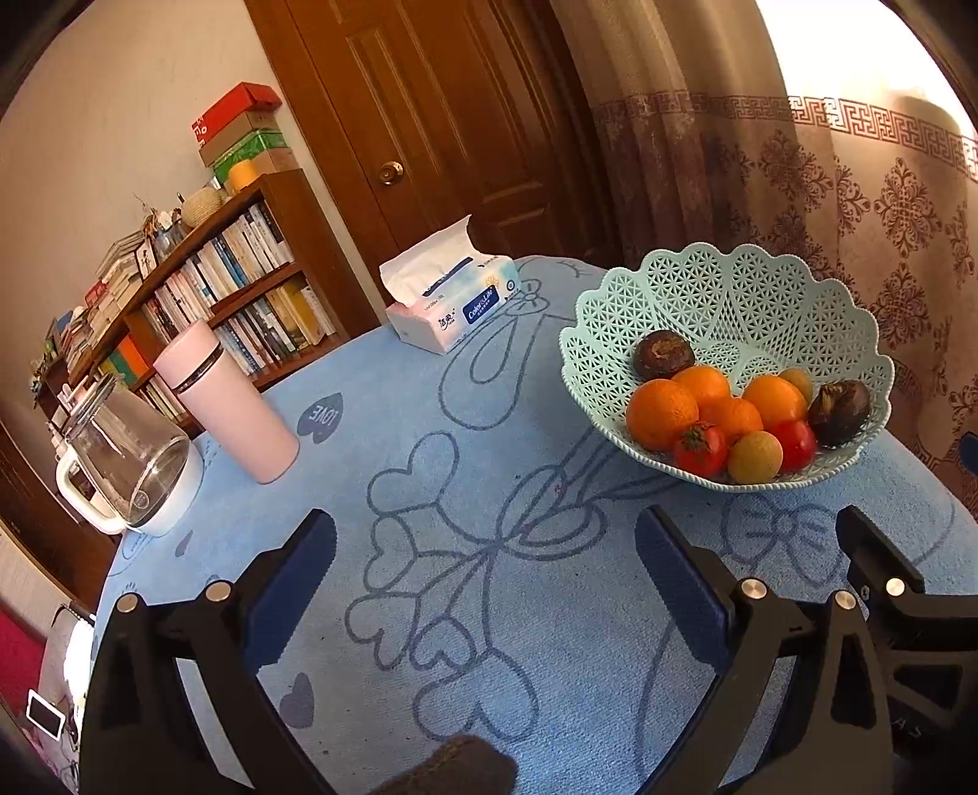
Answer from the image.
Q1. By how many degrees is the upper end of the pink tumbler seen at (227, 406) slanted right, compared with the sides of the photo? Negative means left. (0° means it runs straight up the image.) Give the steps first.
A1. Ends: upper (176, 336); lower (285, 471)
Result: -39

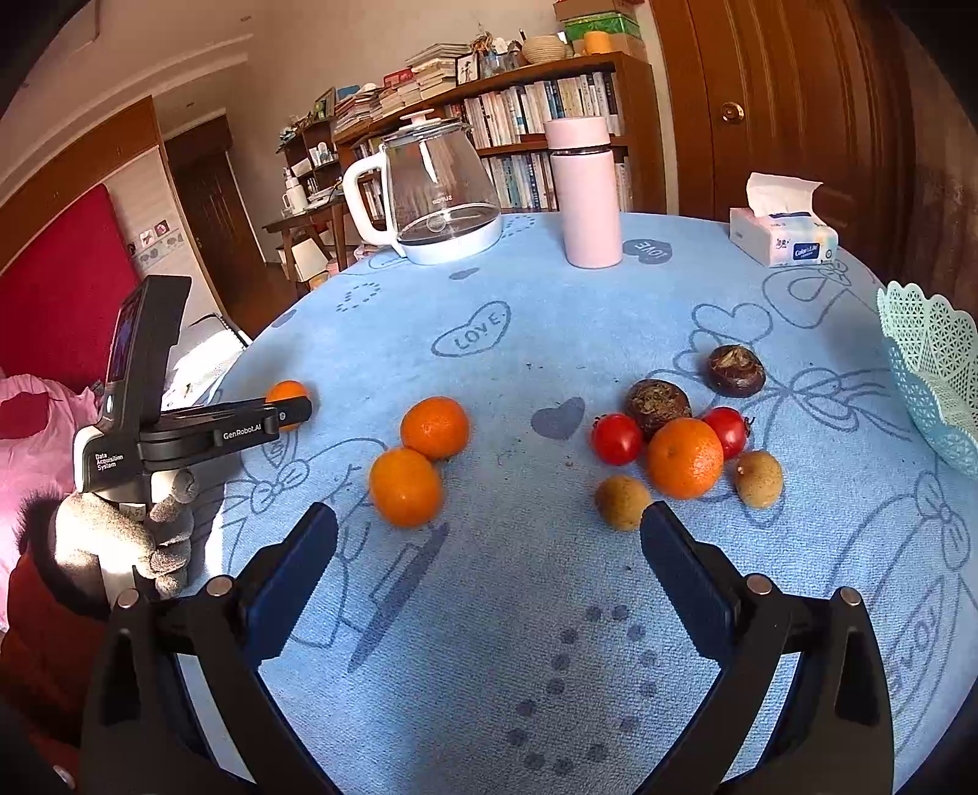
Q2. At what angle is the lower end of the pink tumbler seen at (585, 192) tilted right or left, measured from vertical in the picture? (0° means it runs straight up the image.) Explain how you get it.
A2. Ends: lower (594, 268); upper (574, 117)
Result: right by 8°

